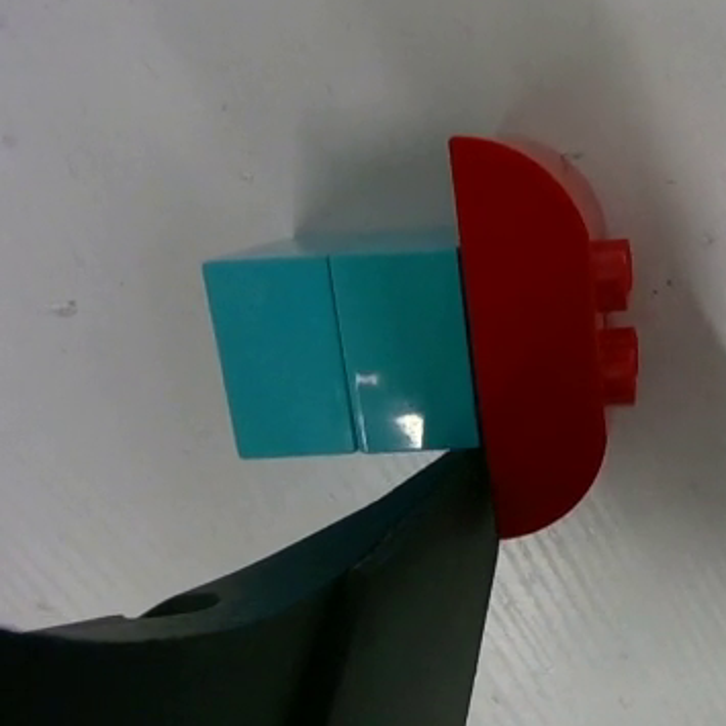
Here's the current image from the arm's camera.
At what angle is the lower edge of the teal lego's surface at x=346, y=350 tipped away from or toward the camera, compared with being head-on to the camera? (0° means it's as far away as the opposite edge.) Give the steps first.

Normal (right, down, forward): x=-0.35, y=0.25, z=-0.90
Result: 14° away

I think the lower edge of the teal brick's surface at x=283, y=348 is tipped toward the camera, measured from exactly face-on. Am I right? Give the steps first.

Normal (right, down, forward): x=-0.36, y=0.25, z=-0.90
Result: No

